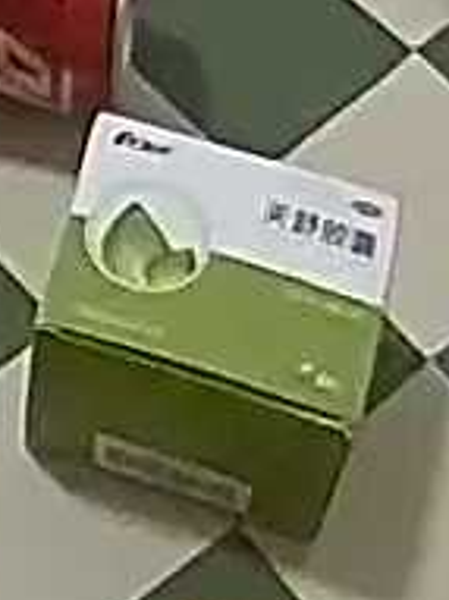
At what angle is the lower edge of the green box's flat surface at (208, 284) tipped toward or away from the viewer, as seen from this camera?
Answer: 35° toward the viewer.
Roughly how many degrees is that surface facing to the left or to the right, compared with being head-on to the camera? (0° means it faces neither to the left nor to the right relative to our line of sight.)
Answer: 9° to the right.
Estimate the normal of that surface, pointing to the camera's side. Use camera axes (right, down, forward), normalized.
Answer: x=0.14, y=-0.56, z=-0.82
